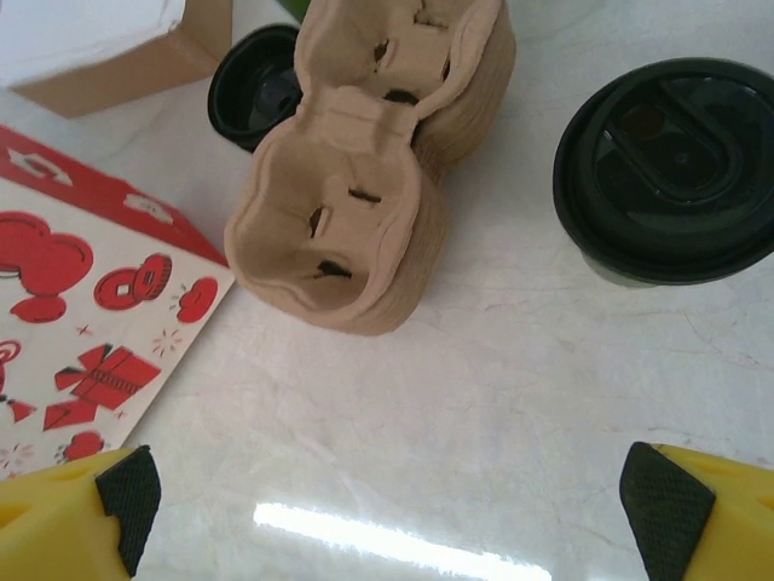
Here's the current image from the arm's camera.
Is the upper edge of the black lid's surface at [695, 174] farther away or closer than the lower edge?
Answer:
Farther away.
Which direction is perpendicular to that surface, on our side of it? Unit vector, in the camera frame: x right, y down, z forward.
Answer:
x=-0.32, y=-0.16, z=-0.93
